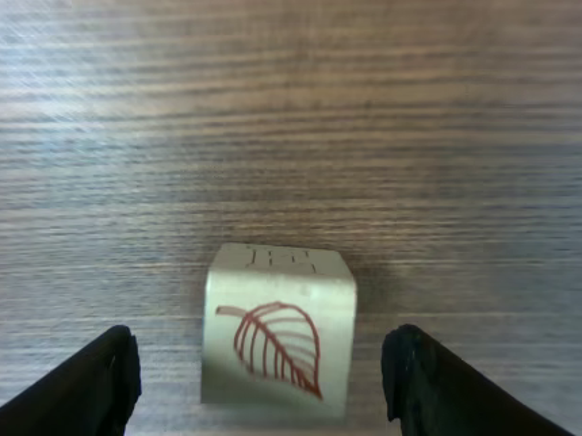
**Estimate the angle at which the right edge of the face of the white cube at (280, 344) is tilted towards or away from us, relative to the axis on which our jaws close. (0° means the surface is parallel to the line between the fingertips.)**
towards us by 1°

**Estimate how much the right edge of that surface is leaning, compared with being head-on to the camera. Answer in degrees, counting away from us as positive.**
1

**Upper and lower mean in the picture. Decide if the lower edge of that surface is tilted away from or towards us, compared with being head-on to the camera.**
away from us

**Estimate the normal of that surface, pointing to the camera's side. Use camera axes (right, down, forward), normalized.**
[0.04, 0.12, -0.99]

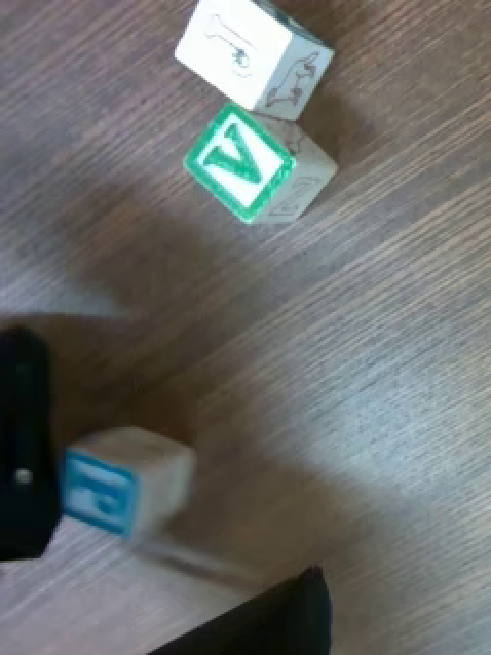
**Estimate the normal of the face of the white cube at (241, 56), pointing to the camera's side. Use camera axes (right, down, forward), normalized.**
[-0.52, 0.20, -0.83]

